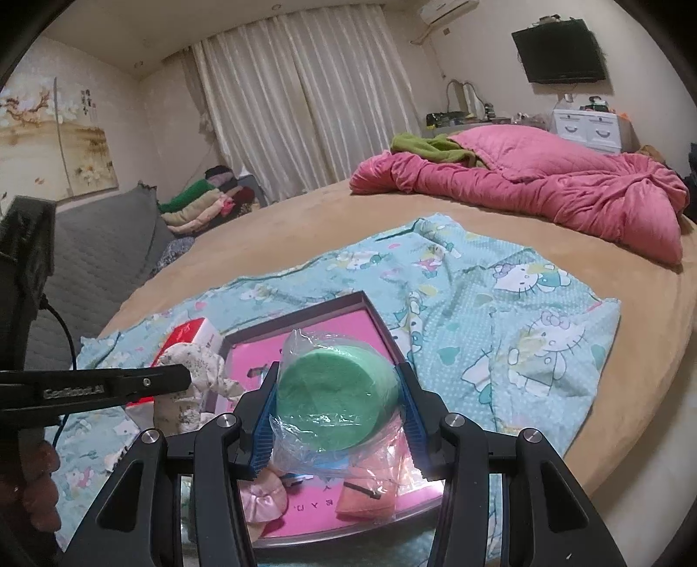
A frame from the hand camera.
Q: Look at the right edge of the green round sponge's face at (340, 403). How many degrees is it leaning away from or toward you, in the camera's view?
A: toward by 14°
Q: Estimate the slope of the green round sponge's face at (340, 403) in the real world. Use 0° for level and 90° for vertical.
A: 38°
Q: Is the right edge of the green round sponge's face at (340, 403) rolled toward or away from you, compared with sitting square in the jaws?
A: toward
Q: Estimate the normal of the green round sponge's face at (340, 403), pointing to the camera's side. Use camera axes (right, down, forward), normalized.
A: (-0.21, -0.38, -0.90)
